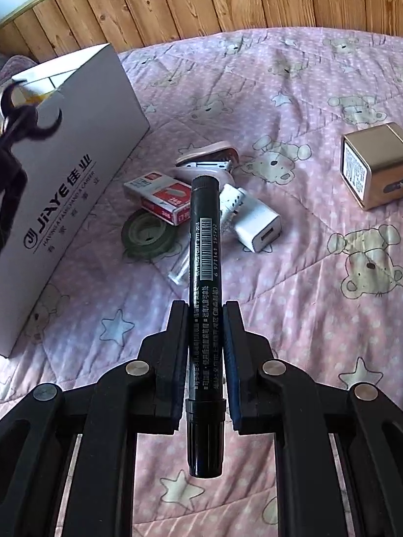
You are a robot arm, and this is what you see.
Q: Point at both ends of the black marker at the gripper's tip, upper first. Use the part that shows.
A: column 205, row 176 and column 205, row 478
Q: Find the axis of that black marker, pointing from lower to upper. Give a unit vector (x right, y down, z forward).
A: [0.01, -0.94, 0.35]
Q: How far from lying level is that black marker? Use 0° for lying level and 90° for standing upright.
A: 7°
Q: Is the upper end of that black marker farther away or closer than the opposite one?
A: farther away
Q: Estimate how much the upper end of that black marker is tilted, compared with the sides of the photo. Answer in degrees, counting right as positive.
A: 0
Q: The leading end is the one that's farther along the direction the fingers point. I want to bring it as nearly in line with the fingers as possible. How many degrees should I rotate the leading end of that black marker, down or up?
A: turn it down by 48°
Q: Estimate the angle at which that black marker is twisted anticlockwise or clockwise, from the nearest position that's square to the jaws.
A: 0°
